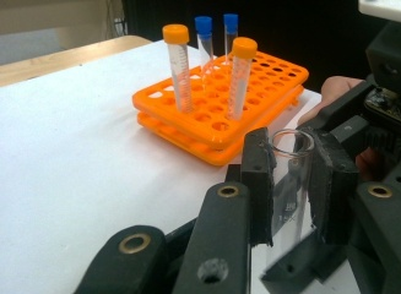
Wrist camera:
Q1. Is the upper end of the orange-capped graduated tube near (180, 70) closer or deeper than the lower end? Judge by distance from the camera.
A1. closer

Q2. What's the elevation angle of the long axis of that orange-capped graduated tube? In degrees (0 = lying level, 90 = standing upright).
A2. 84 degrees

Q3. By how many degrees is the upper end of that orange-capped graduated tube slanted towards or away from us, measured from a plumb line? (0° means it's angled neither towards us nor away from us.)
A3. 1 degree towards us

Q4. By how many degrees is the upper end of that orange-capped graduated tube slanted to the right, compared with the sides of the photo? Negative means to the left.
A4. -7

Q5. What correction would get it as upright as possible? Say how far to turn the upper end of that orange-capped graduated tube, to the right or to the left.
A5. turn it 6 degrees to the right

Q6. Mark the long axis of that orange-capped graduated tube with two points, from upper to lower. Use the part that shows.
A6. (175, 25) and (185, 112)

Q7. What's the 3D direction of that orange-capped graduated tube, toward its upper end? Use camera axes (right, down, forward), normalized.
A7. [-0.07, -0.75, -0.66]

